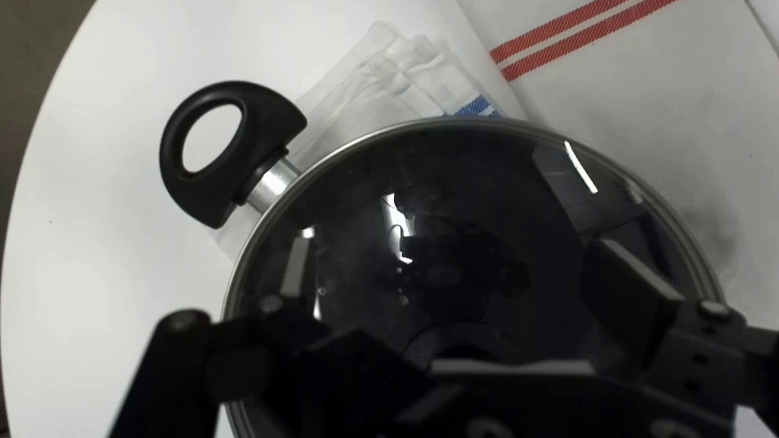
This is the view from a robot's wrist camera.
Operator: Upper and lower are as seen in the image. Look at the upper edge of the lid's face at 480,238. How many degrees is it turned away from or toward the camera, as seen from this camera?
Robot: 2° away
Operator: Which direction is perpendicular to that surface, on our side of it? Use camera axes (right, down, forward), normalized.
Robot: x=-0.06, y=-0.08, z=-1.00
